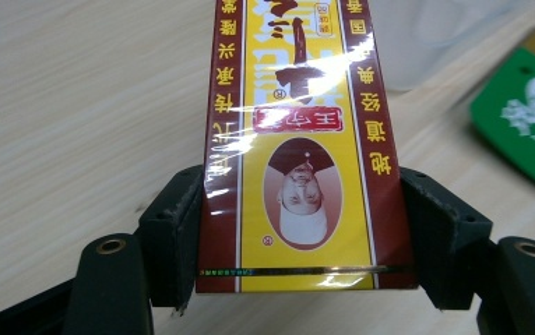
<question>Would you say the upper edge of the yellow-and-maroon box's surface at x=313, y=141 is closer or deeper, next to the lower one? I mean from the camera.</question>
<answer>deeper</answer>
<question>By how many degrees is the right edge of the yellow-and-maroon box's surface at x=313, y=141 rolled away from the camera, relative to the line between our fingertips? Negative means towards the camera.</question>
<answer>1</answer>
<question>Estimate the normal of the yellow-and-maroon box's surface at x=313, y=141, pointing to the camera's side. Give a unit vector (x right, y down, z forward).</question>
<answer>(0.00, -0.36, -0.93)</answer>
